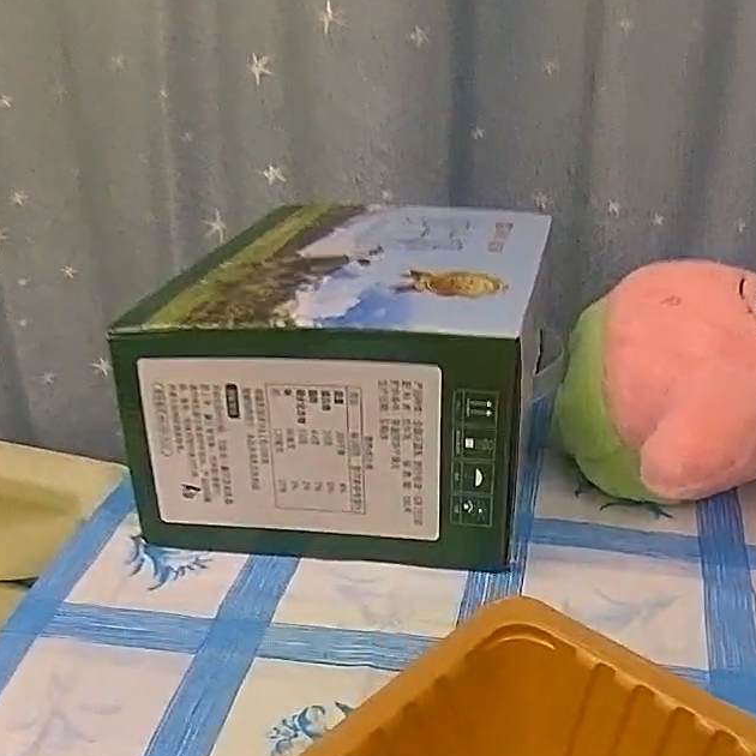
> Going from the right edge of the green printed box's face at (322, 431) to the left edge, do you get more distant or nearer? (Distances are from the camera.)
more distant
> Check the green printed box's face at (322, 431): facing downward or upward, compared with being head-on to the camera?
downward
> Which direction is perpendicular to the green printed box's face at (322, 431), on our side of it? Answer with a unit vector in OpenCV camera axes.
[-0.22, 0.36, -0.91]
